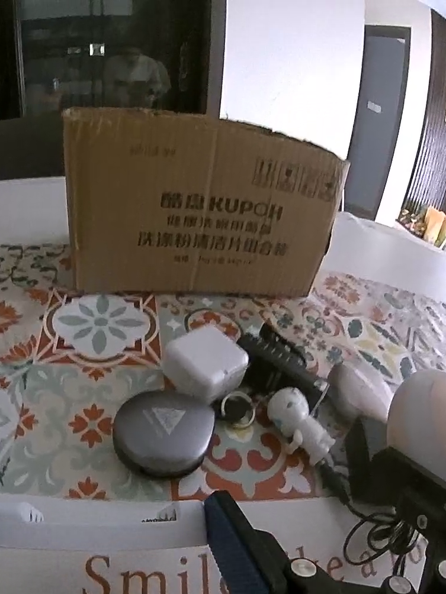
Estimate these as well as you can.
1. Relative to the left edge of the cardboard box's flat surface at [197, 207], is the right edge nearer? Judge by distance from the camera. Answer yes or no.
no
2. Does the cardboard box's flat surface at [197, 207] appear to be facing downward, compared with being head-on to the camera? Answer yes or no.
yes
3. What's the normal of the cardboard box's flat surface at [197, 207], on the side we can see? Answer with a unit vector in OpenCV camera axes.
x=0.29, y=0.57, z=-0.77
